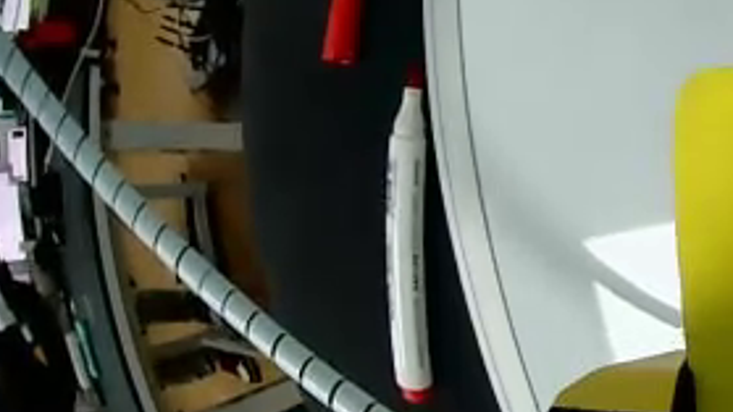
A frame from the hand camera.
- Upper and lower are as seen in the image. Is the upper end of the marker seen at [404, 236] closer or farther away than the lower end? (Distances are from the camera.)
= Closer.
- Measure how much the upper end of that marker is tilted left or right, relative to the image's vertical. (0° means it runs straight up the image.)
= 0°.
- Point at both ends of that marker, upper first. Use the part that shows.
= [416, 69] and [416, 402]
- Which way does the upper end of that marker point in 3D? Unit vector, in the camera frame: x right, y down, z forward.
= (0.04, -0.98, -0.20)
